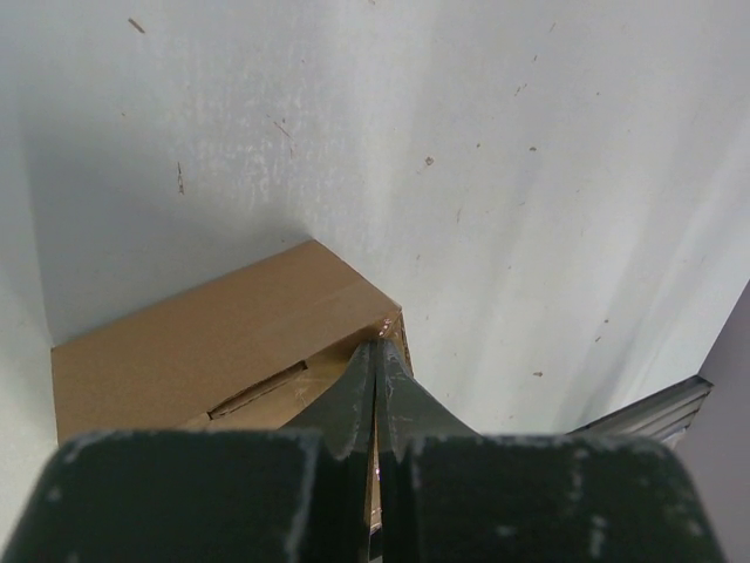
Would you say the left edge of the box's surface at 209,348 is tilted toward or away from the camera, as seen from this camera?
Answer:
away
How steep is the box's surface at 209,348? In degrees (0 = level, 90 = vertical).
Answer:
89°
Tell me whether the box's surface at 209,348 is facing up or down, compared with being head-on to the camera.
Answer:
up
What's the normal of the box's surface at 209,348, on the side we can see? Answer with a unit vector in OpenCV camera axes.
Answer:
(-0.12, -0.81, -0.58)
